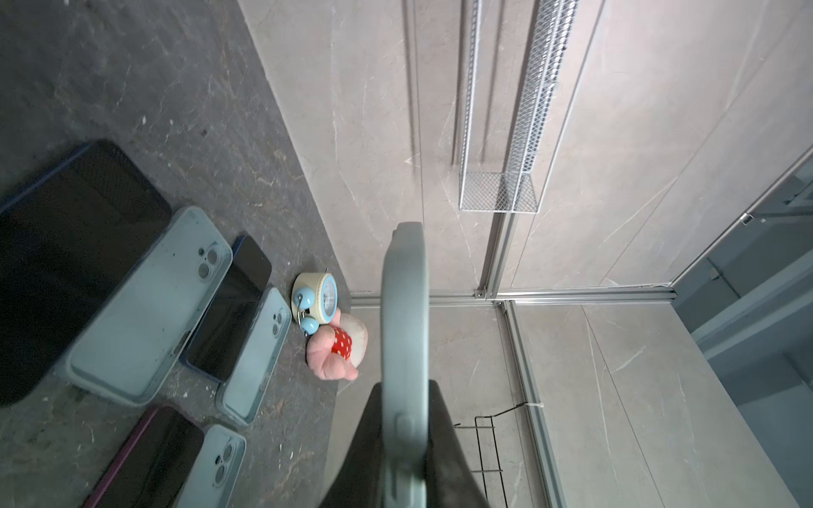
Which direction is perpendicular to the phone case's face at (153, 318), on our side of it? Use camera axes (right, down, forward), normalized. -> [1.00, -0.03, -0.07]
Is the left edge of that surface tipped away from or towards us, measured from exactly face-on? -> towards
